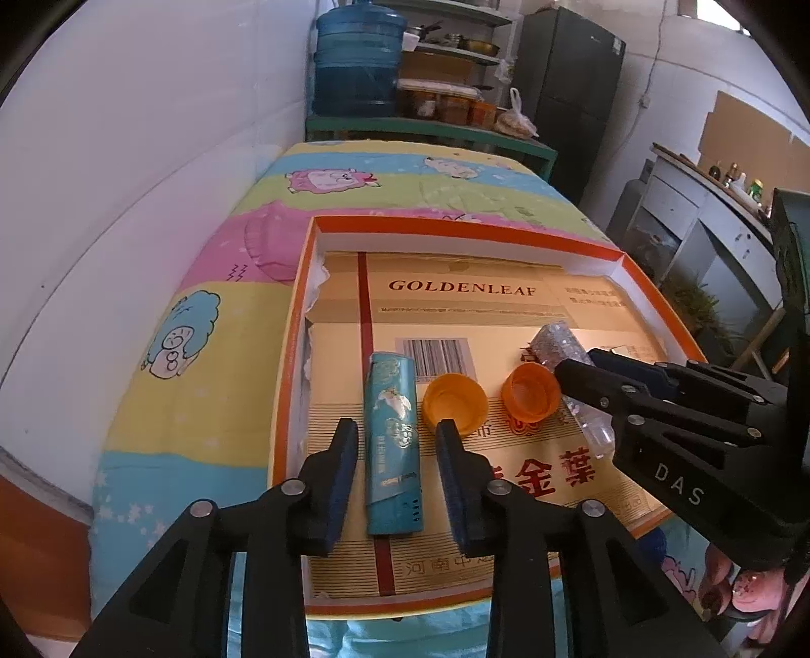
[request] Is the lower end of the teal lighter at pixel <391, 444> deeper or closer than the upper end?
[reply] closer
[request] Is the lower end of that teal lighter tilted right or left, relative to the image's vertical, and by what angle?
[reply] 2 degrees right
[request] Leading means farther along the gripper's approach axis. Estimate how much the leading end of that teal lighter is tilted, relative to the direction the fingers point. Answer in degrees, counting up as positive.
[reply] 39
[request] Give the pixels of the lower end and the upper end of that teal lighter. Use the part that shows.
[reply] <395, 535> and <388, 352>
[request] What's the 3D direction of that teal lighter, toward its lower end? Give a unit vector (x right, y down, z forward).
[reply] (0.05, 0.77, -0.63)
